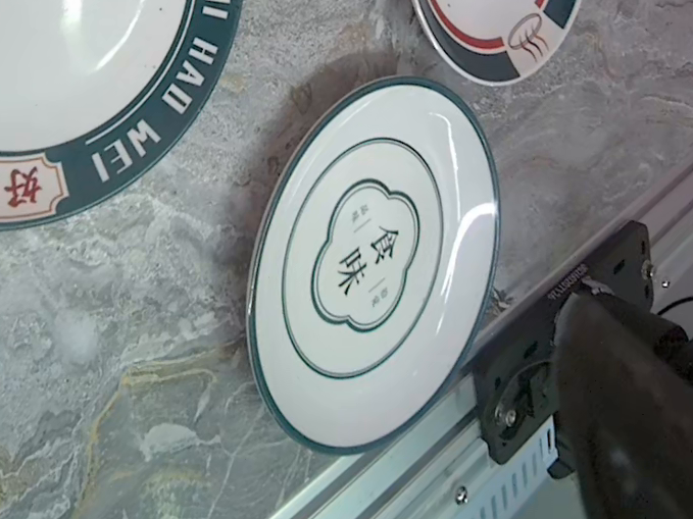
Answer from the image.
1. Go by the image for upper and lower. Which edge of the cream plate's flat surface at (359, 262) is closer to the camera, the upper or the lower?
The upper edge
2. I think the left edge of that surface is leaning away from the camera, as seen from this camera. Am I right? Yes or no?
No
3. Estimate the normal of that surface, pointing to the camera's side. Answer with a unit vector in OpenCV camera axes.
(0.66, 0.32, -0.68)
